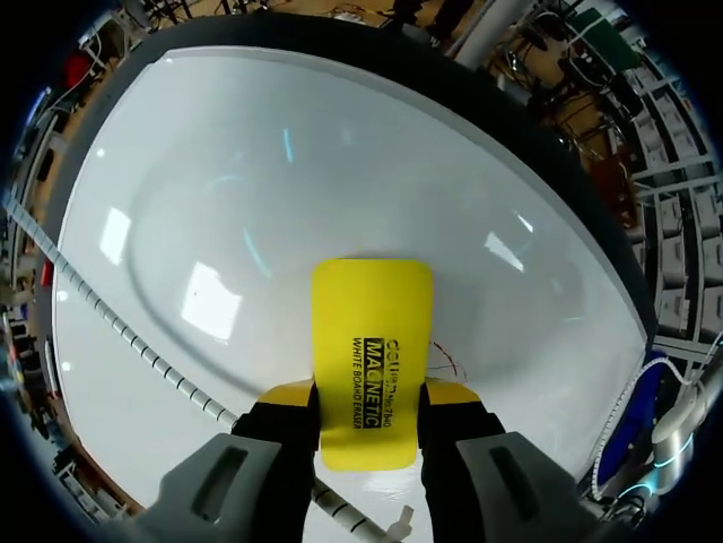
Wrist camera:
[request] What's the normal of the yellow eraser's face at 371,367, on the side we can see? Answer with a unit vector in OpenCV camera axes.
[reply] [0.02, -0.06, -1.00]
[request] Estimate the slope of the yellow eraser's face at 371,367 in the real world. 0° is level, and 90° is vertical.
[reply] 5°
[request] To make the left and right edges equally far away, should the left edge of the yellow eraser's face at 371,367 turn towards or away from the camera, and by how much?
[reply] turn it 4° away from the camera
